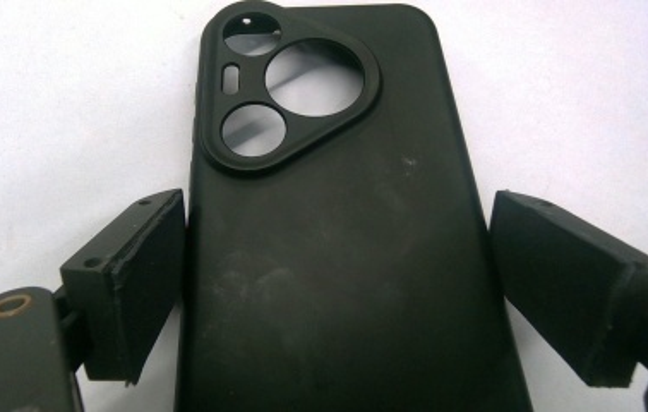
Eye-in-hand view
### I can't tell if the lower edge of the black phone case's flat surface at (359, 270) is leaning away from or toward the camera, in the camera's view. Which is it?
Toward.

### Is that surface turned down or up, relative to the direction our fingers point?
Up.

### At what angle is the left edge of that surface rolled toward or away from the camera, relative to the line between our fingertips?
Away by 1°.

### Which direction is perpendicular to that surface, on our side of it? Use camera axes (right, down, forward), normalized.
x=0.05, y=-0.37, z=-0.93

